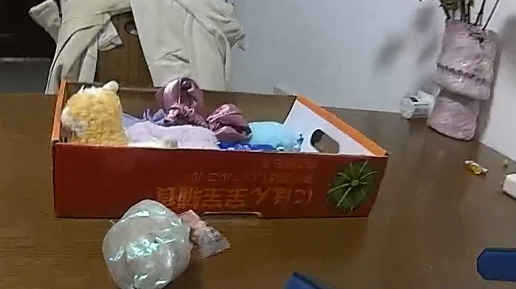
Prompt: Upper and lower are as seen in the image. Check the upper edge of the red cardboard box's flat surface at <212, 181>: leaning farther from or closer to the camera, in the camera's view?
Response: closer to the camera

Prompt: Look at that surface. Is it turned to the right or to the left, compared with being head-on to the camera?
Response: to the right

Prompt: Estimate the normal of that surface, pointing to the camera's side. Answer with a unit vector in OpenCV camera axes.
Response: x=0.34, y=0.41, z=-0.85

